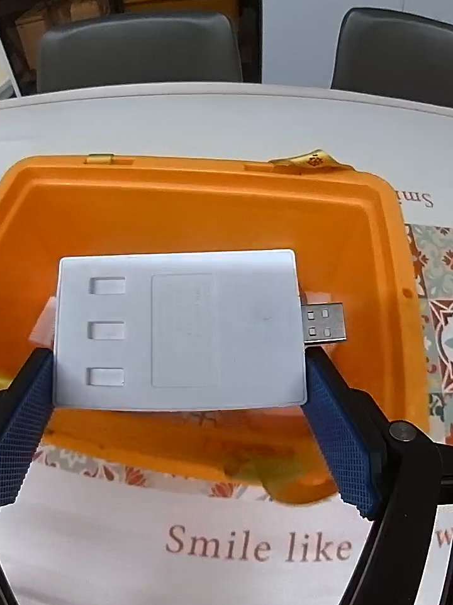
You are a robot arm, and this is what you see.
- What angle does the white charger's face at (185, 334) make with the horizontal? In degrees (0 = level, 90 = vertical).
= 17 deg
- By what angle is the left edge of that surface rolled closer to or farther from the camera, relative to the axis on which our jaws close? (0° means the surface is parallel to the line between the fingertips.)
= farther by 5 deg
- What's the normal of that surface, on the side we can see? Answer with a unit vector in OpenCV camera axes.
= (0.04, -0.21, -0.98)
